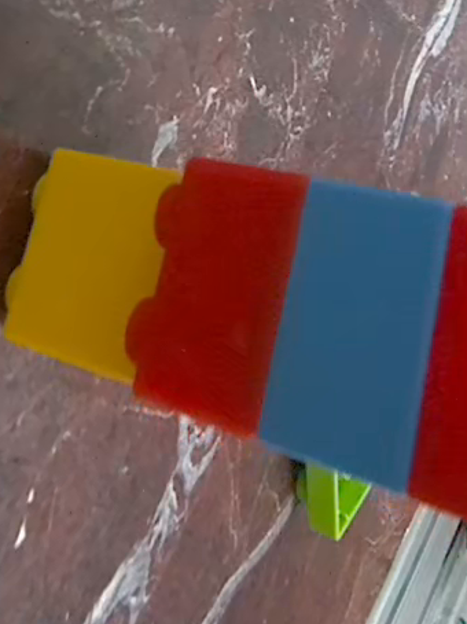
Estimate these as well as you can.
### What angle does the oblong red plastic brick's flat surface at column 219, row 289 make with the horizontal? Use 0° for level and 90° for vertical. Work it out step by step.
Normal (right, down, forward): (-0.51, -0.17, -0.84)
Up: (0.85, 0.23, -0.47)
Result: 85 degrees

